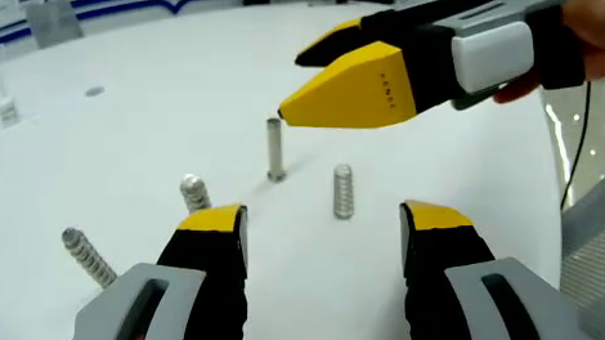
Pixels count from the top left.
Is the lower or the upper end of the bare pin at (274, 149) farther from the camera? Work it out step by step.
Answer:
Ends: lower (276, 182); upper (273, 116)
Axis, upper to lower (right, down, forward): [-0.02, 0.75, 0.66]
Result: the lower end
